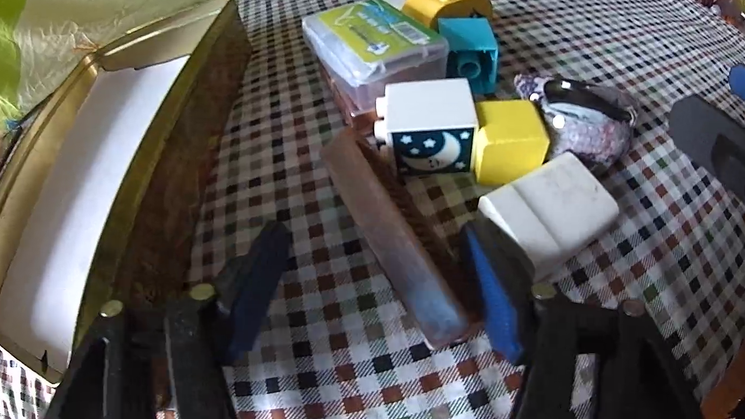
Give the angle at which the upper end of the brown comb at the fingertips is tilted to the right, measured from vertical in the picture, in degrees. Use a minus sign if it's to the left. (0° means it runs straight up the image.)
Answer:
-33
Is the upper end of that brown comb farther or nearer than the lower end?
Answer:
Farther.
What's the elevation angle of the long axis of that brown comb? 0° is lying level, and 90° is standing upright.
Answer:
0°.
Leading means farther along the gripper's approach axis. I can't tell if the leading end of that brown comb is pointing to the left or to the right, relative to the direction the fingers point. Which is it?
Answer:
Left.
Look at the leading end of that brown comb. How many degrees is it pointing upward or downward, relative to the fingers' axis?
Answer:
27° up.
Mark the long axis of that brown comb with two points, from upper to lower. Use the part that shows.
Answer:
(x=336, y=133) and (x=467, y=336)
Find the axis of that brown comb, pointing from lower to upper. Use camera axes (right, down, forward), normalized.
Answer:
(-0.44, -0.73, 0.52)
